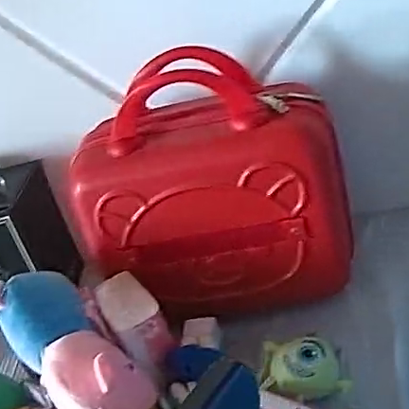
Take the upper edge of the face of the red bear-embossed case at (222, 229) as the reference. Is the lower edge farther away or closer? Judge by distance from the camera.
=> farther away
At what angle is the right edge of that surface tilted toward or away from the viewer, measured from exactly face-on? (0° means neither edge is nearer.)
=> 4 degrees toward
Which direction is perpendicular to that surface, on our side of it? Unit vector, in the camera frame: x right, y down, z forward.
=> x=-0.09, y=0.51, z=-0.85
